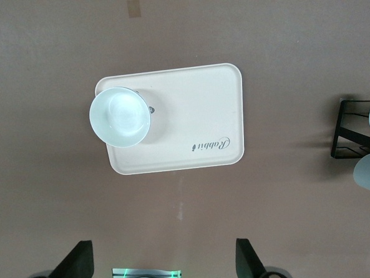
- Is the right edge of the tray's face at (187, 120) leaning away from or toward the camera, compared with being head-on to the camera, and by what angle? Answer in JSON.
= {"direction": "away", "degrees": 1}
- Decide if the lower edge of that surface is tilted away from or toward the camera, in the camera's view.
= away
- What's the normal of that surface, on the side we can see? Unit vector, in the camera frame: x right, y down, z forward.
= (0.01, 0.28, -0.96)
